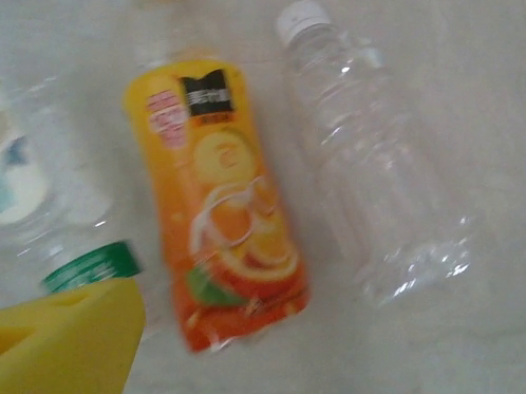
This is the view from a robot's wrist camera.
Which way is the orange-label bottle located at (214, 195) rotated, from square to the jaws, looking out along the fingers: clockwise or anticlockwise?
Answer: anticlockwise
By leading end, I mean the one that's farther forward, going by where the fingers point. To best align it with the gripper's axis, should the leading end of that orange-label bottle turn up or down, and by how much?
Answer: turn it down by 53°
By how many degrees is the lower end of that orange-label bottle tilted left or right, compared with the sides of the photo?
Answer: right by 16°
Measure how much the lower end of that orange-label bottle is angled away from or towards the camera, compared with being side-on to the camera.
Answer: towards the camera by 10°
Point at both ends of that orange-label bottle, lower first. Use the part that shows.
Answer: (255, 331) and (175, 62)
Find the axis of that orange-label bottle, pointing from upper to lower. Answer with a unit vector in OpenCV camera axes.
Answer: x=0.31, y=0.95, z=-0.11
